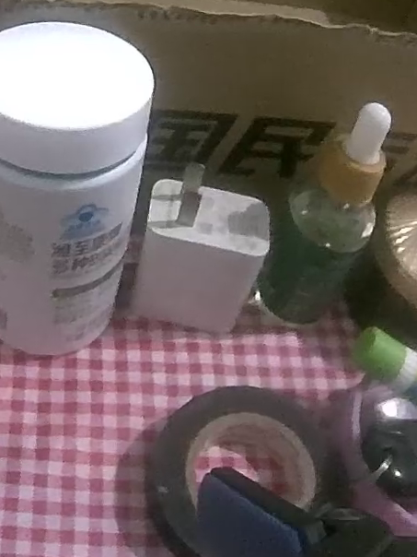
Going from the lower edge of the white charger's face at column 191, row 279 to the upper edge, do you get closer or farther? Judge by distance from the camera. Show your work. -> Normal (right, down, forward): x=-0.07, y=0.75, z=-0.66
Result: closer
